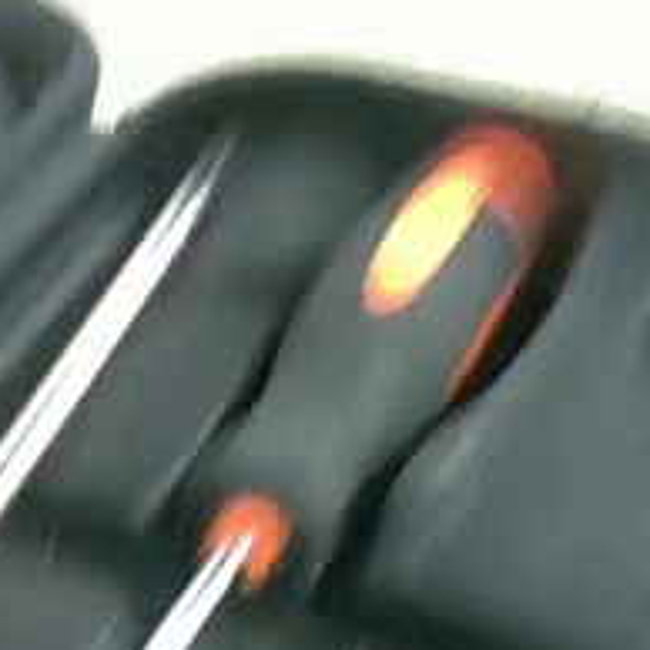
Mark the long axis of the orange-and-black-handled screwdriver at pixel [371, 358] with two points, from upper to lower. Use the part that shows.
[530, 138] and [230, 554]
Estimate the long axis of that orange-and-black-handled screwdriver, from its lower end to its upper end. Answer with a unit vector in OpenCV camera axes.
x=0.39, y=-0.50, z=0.78
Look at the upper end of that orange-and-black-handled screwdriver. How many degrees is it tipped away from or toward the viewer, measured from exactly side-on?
53° away
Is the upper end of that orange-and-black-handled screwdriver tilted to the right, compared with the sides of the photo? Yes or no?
yes
